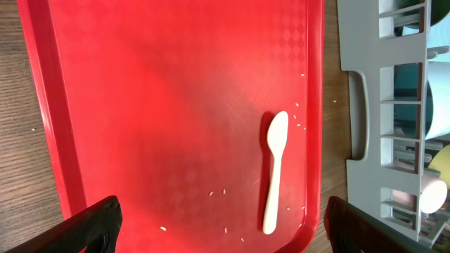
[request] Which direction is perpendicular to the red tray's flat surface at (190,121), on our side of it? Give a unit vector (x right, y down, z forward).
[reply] (0.54, 0.12, -0.83)
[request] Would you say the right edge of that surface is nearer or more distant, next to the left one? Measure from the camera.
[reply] More distant
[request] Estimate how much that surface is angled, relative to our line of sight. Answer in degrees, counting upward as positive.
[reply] -6
